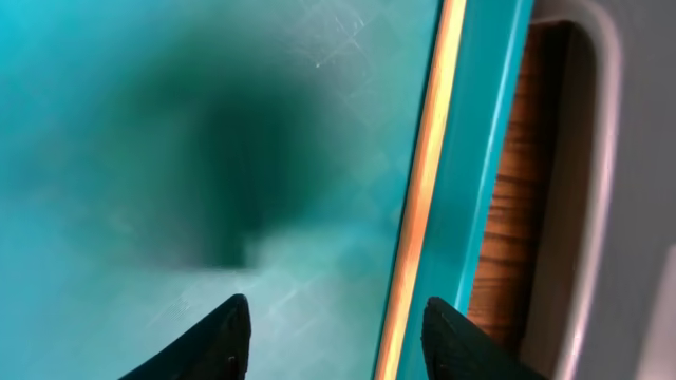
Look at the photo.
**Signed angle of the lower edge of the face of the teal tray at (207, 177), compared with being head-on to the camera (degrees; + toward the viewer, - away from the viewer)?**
-12

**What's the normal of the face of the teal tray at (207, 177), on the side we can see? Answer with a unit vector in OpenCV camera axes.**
(0.16, 0.24, -0.96)

